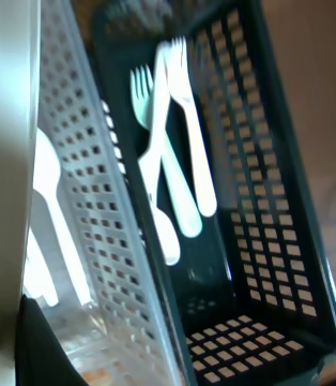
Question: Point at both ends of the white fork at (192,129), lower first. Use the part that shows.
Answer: (211,215) and (171,40)

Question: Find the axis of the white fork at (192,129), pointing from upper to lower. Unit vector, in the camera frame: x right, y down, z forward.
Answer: x=0.21, y=0.96, z=0.19

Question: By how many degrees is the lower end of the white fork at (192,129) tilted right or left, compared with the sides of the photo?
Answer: 13 degrees right

